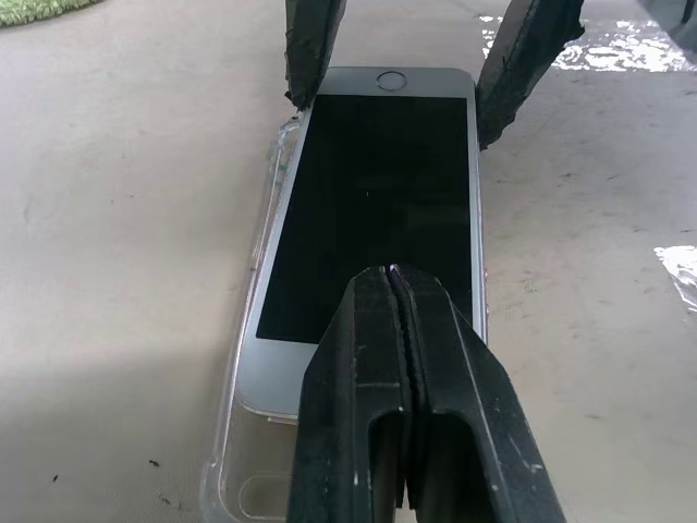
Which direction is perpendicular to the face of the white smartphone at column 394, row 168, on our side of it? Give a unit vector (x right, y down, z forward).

[-0.03, -0.46, -0.89]

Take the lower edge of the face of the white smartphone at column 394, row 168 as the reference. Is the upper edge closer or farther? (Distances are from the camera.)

farther

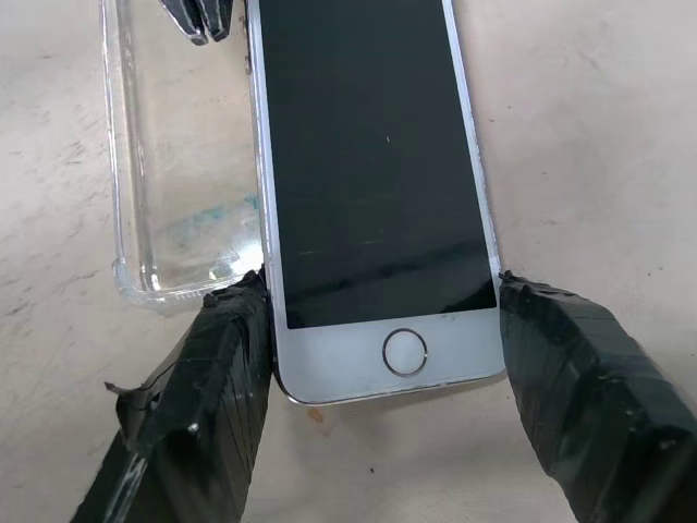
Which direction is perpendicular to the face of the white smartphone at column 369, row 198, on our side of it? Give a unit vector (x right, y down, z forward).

[0.21, -0.23, -0.95]

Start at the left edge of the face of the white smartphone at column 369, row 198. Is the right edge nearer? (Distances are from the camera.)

nope

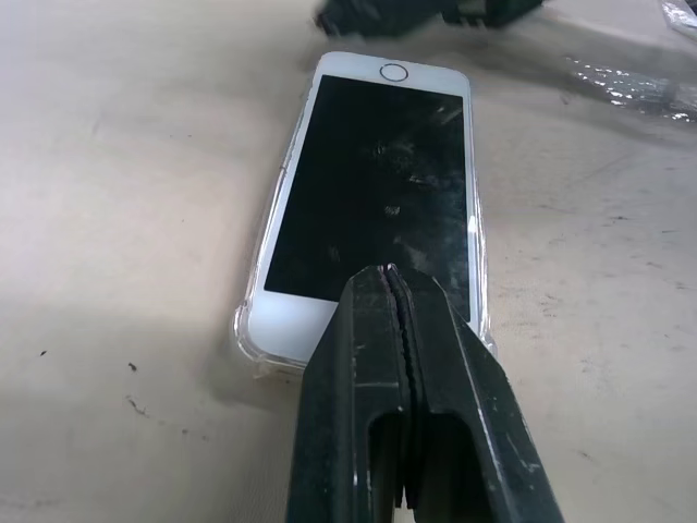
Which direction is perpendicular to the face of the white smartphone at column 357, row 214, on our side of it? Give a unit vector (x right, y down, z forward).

[0.09, -0.59, -0.80]

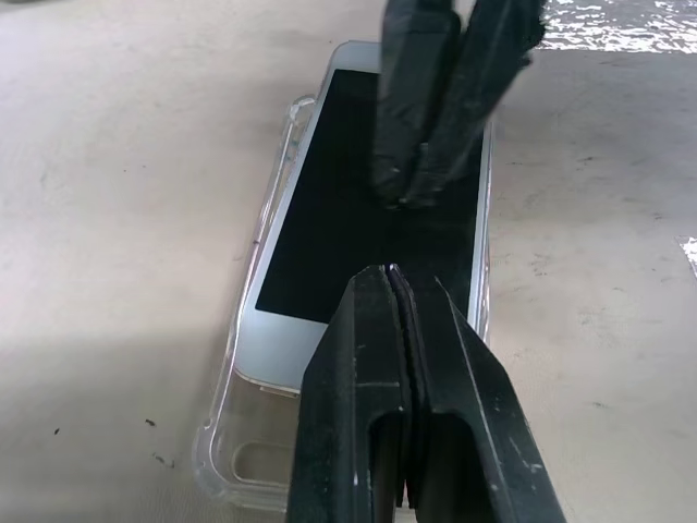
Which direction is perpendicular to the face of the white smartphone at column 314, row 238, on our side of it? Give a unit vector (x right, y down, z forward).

[-0.07, -0.56, -0.82]

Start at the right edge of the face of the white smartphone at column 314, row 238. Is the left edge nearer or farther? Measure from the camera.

farther

